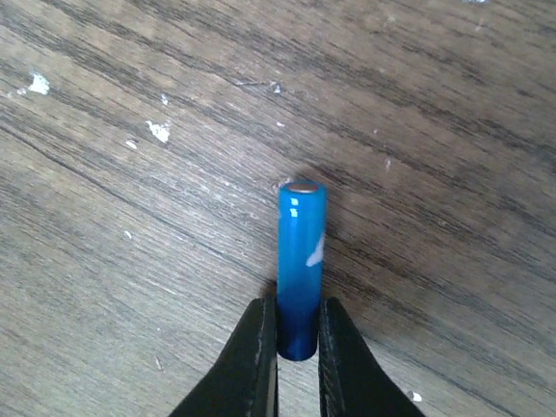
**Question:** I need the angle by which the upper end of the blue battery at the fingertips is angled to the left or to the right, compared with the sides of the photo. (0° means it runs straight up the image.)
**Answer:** 2° right

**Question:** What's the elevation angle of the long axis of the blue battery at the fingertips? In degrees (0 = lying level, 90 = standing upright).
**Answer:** 1°

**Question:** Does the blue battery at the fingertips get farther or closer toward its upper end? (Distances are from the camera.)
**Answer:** closer

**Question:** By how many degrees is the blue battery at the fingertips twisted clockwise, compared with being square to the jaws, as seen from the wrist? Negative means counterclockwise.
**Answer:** 2

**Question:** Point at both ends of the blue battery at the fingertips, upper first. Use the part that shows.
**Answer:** 303,181 and 296,360

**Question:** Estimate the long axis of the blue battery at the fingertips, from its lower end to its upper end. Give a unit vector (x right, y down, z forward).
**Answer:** [0.02, -0.94, -0.35]

